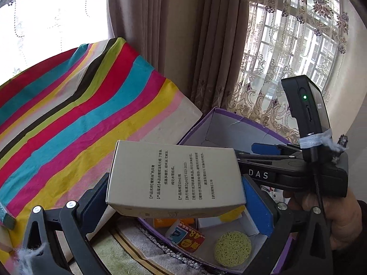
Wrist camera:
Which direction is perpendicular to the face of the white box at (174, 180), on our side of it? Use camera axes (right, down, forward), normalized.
(0.18, -0.60, -0.78)
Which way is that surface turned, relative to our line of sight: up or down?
up
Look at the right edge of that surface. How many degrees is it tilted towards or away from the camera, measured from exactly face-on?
8° away
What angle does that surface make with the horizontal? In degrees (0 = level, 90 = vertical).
9°
